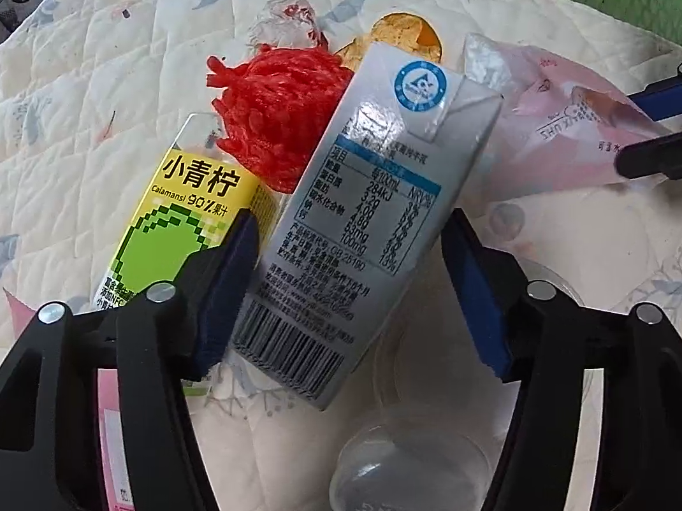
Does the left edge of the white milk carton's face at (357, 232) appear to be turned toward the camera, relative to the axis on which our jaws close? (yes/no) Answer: No
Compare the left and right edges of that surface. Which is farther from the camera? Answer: Left
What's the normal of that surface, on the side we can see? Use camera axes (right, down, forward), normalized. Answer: [-0.26, 0.18, -0.95]
